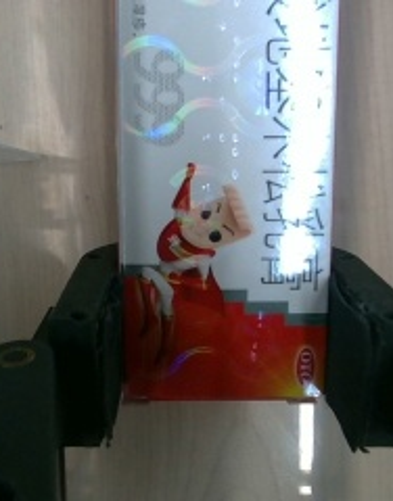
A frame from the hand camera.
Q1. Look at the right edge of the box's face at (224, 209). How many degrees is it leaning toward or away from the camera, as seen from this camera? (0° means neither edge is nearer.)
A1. 4 degrees away

